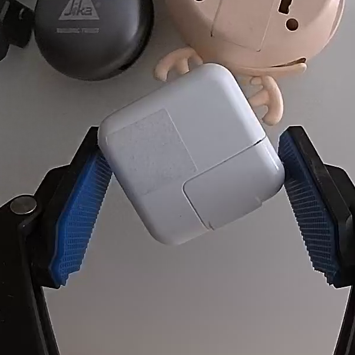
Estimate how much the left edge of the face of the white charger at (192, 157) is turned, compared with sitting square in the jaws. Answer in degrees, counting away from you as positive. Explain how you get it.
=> Normal (right, down, forward): [-0.06, 0.20, -0.98]
Line between the fingertips: [1.00, 0.01, -0.05]
Result: 1
